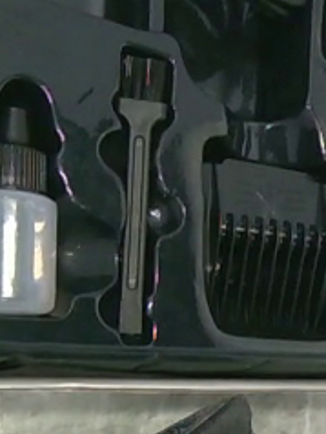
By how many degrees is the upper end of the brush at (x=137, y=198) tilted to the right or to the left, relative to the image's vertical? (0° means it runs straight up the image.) 3 degrees to the right
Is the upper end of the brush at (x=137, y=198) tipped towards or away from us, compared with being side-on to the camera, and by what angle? 13 degrees away from us
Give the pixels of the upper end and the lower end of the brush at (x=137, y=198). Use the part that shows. (x=146, y=55) and (x=130, y=334)
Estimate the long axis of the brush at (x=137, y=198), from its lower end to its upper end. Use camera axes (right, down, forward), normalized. [0.08, -0.98, 0.20]
